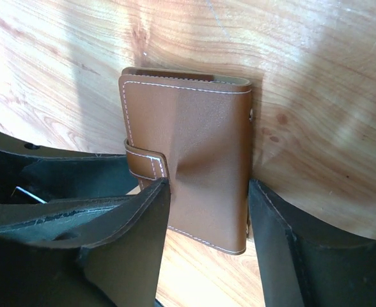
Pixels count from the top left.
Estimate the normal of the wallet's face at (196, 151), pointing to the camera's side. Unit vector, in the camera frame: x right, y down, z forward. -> [-0.51, 0.45, -0.73]
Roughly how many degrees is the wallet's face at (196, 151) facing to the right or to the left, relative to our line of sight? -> Left by 33 degrees.
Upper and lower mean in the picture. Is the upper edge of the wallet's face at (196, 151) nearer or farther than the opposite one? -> Nearer.
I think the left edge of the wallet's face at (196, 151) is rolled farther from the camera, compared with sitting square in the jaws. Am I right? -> Yes.
